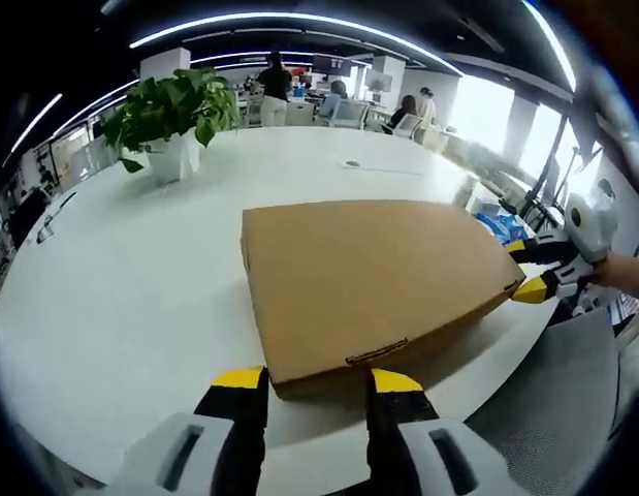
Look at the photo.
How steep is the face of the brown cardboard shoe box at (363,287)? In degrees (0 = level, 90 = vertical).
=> 1°
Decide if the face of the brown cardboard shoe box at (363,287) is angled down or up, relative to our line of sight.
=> Up
